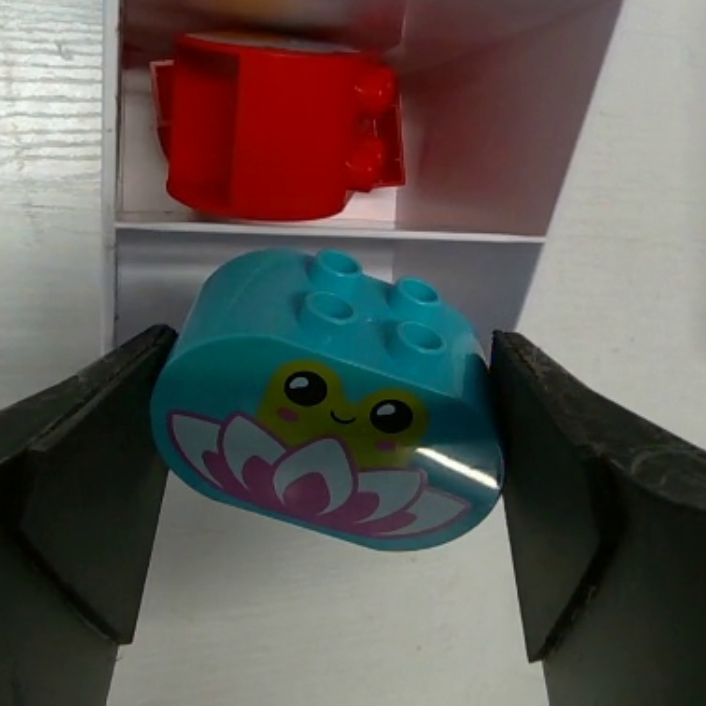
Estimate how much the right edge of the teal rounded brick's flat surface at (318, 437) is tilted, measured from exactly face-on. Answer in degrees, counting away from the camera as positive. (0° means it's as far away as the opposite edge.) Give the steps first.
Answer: Normal (right, down, forward): [-0.06, 0.52, -0.85]
Result: -7
